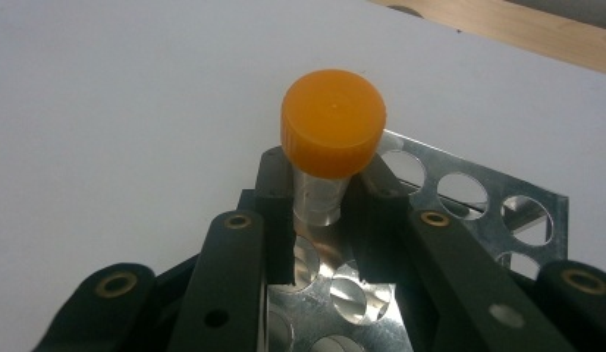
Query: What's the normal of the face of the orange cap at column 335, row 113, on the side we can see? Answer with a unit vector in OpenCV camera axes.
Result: (0.03, -0.47, -0.88)
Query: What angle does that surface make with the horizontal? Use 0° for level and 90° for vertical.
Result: 3 degrees.
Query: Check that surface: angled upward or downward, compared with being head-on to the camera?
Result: Upward.
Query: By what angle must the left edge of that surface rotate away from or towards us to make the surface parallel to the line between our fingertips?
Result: 0 degrees.
